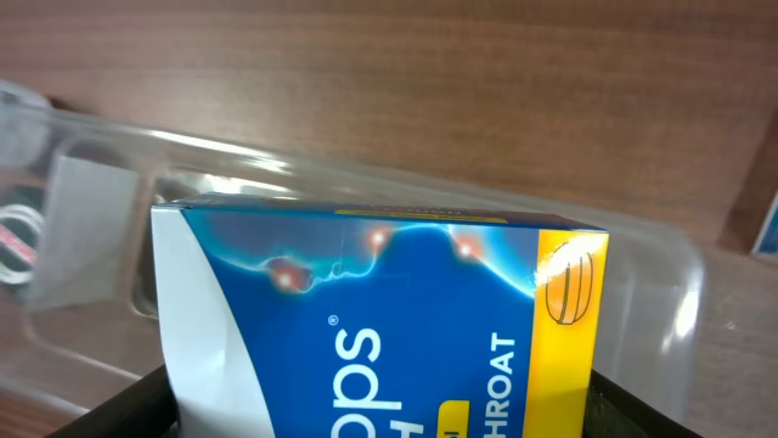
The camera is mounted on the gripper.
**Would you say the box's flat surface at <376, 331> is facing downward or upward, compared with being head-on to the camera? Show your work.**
Normal (right, down, forward): x=0.01, y=0.09, z=-1.00
Result: Down.

